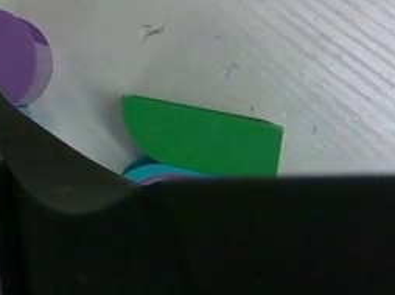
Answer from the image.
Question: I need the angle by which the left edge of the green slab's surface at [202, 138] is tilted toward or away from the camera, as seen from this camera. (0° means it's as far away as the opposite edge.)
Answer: 3° toward.

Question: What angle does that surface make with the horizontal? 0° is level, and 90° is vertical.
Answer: 1°.

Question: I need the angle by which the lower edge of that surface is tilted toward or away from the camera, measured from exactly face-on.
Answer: 4° away.

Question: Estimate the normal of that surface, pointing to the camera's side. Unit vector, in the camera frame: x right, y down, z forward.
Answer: (0.05, 0.08, -1.00)

